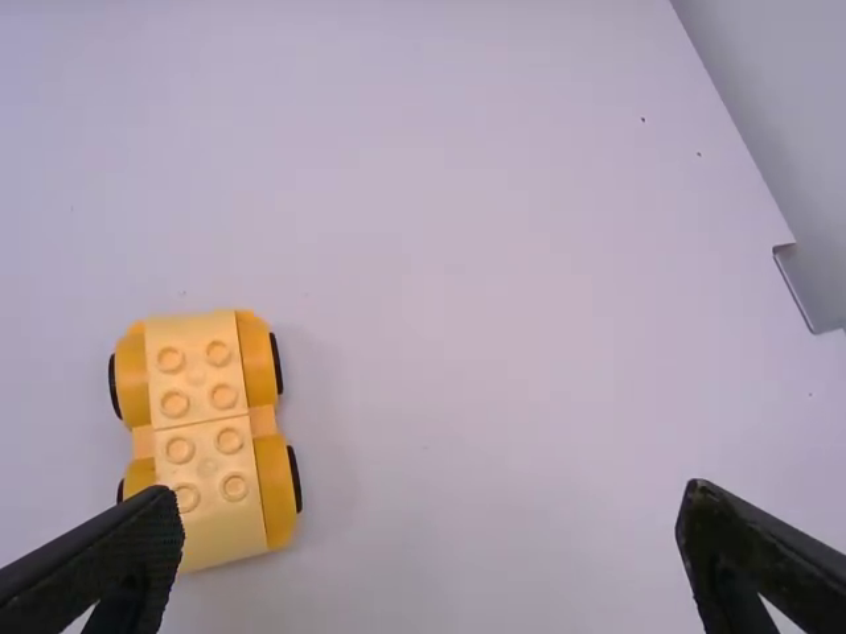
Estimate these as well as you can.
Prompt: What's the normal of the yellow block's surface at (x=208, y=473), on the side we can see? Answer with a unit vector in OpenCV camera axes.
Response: (0.29, -0.38, -0.88)

